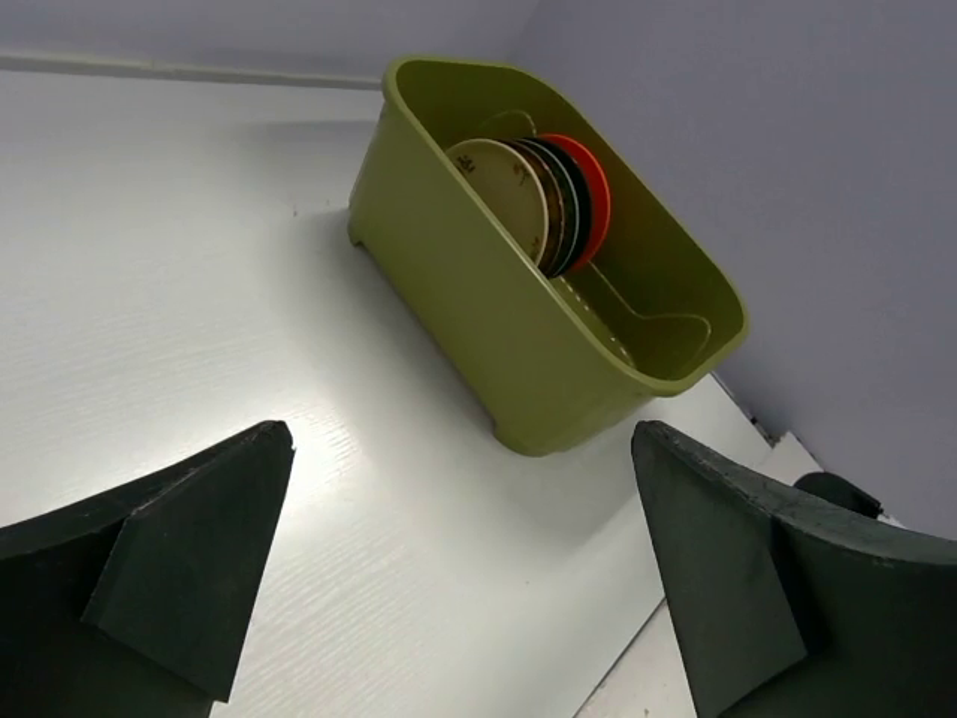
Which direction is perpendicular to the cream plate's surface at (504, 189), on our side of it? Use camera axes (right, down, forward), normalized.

[-0.54, 0.24, -0.81]

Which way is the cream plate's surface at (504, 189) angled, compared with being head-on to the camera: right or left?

left

